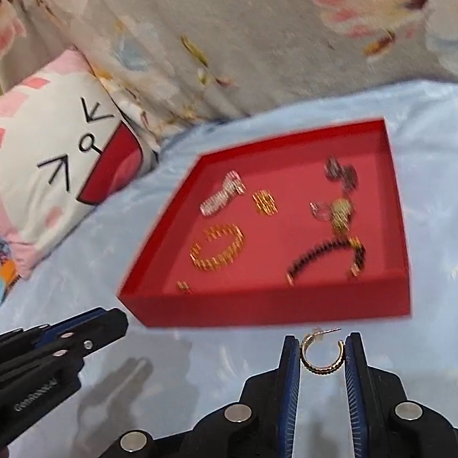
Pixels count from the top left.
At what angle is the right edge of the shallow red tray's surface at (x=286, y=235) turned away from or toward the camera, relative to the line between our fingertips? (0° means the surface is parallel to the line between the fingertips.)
Toward by 13°

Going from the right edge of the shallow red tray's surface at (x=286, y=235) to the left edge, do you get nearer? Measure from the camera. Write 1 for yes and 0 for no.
0

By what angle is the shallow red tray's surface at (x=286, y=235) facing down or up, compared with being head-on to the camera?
Up by 48°

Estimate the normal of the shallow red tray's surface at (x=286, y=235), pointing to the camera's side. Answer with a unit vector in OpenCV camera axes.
[-0.40, -0.73, -0.56]

